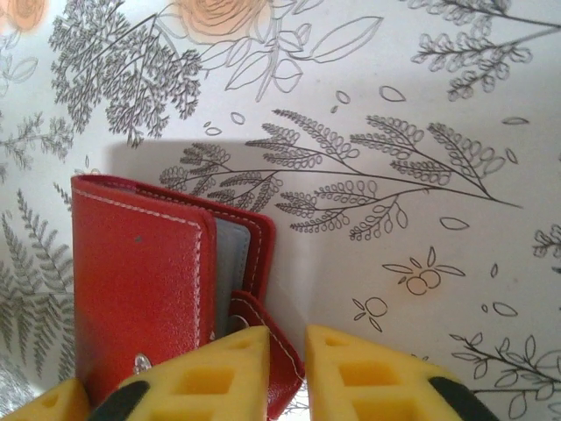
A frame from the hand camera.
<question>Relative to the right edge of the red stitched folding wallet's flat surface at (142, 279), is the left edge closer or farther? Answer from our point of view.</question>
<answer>farther</answer>
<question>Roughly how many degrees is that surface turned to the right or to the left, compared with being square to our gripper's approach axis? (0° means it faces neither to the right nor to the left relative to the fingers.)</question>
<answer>left by 31°</answer>
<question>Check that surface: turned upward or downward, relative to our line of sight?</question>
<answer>down</answer>
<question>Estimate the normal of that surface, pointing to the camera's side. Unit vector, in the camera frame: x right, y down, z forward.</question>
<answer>x=-0.50, y=0.13, z=-0.85</answer>
